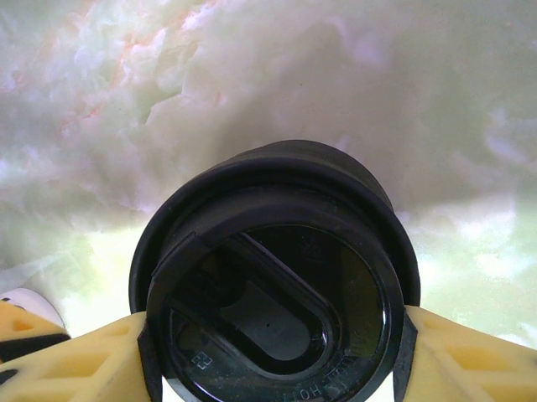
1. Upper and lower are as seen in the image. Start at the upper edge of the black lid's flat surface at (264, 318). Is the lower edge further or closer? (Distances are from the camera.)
further
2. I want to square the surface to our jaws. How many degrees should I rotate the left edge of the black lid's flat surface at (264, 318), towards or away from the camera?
turn it 2° away from the camera
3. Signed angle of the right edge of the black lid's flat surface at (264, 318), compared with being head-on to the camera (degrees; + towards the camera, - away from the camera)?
-1
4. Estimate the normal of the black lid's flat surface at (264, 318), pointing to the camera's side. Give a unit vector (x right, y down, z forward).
[0.02, 0.22, -0.98]
